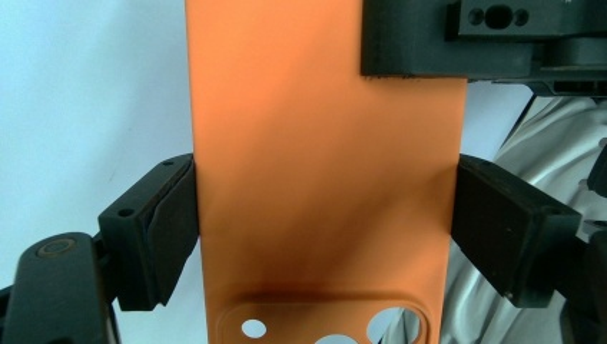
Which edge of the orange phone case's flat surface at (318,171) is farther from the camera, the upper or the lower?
Lower.
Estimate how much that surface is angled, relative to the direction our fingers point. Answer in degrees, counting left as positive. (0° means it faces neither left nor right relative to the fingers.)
-1
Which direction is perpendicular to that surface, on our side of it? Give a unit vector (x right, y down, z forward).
(0.01, 0.19, -0.98)
